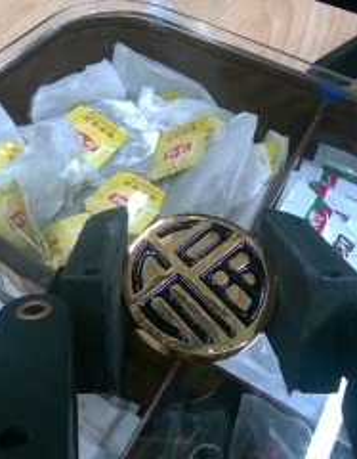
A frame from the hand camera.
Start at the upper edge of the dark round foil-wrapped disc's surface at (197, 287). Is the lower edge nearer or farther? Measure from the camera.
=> Nearer
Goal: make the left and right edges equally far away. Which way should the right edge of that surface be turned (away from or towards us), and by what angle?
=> Turn it towards us by 4°
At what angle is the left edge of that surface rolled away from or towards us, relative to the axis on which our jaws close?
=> Away by 1°
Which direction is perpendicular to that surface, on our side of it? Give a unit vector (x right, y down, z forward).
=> [0.03, -0.58, -0.81]
